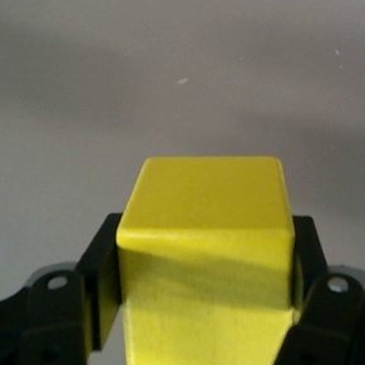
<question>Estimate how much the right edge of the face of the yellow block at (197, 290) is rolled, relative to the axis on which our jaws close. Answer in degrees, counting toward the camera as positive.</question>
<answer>-1</answer>
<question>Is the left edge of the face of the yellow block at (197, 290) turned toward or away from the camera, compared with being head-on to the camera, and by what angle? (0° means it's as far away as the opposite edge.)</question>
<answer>Away by 4°</answer>
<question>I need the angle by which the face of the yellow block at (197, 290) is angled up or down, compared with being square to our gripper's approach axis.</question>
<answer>Down by 5°</answer>
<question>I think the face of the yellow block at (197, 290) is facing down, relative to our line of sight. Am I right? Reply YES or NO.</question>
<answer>YES</answer>
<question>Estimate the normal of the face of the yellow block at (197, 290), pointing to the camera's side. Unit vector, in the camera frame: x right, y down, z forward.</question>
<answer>[-0.09, 0.42, -0.90]</answer>
